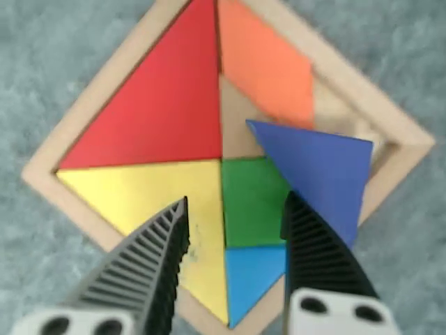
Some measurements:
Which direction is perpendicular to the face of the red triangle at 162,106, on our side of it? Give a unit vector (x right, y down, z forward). [-0.06, 0.07, -1.00]
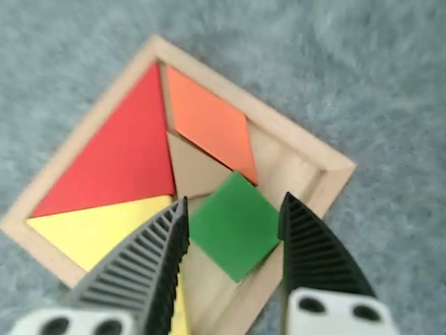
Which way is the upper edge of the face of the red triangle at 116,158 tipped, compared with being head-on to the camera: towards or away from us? Away.
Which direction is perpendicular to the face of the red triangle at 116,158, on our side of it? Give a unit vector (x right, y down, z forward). [-0.06, -0.18, -0.98]
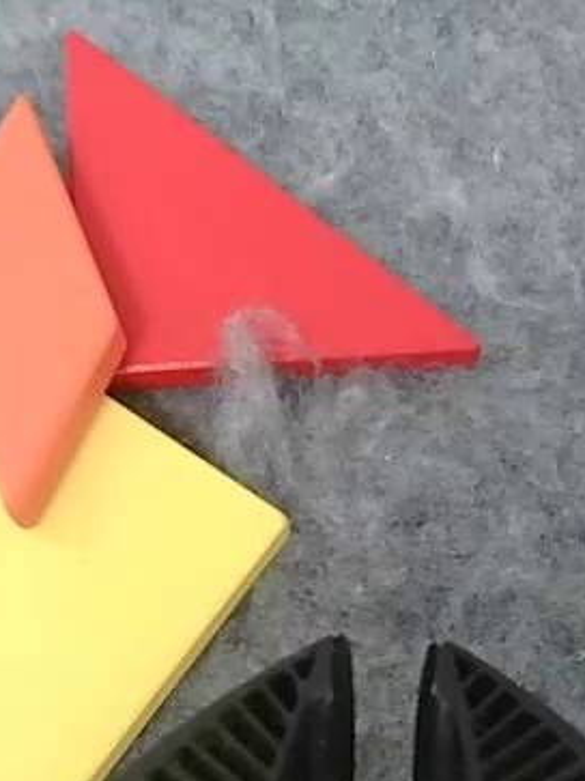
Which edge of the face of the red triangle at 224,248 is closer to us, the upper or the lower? Lower.
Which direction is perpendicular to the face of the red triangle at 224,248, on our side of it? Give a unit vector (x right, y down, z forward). [0.01, -0.41, -0.91]
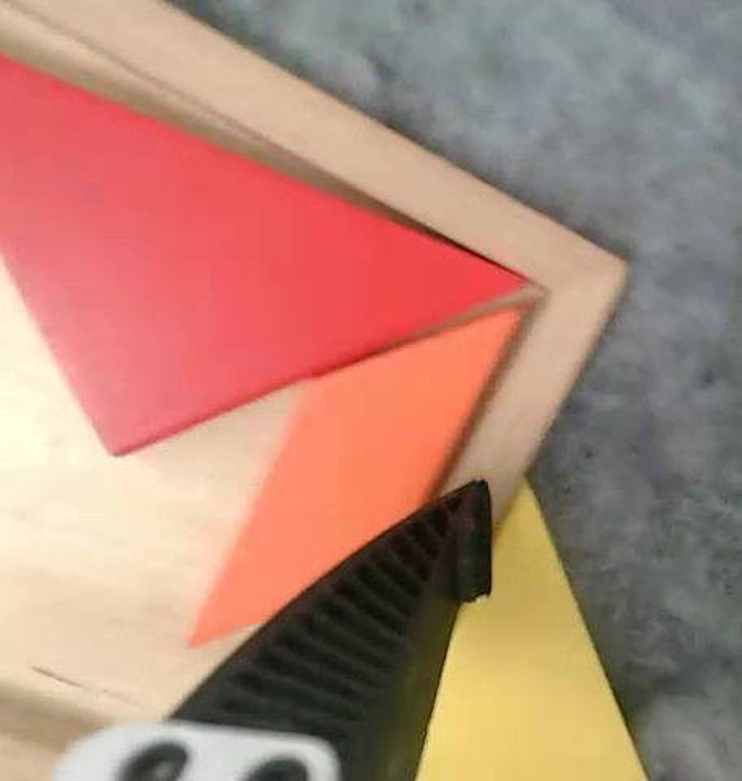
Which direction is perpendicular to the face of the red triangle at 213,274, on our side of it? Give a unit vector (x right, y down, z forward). [-0.07, 0.13, -0.99]
